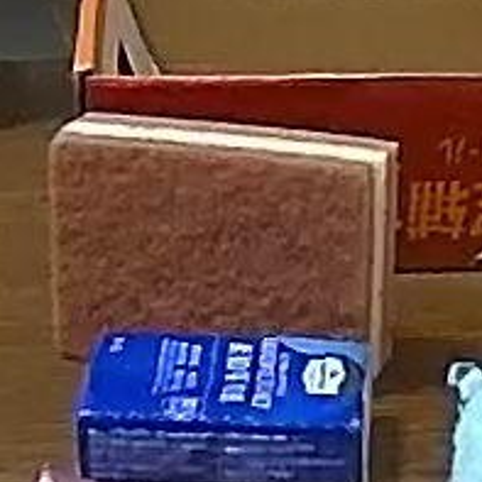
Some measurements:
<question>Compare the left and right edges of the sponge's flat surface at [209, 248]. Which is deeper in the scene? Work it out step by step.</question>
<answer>Normal (right, down, forward): x=-0.29, y=0.26, z=-0.92
Result: the left edge</answer>
